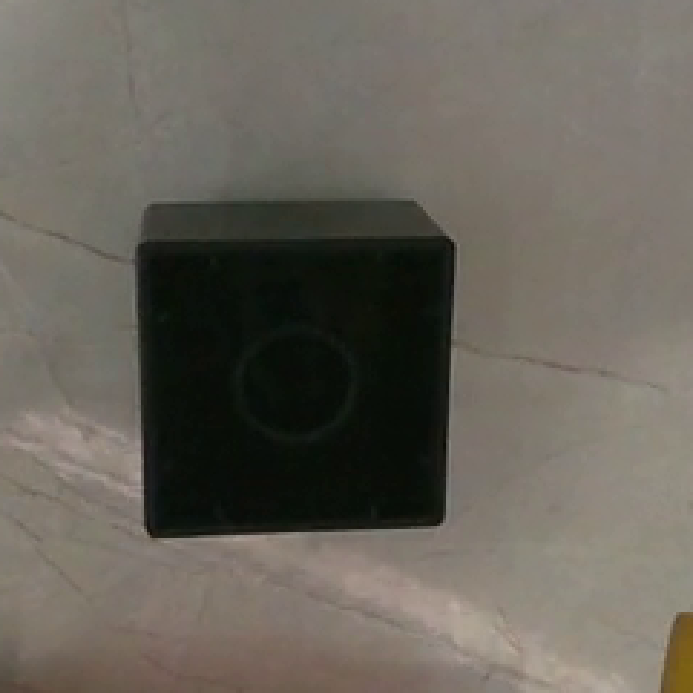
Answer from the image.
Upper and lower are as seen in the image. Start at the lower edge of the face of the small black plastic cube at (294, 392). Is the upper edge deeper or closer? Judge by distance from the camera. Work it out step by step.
Normal (right, down, forward): (0.14, 0.37, -0.92)
Result: closer
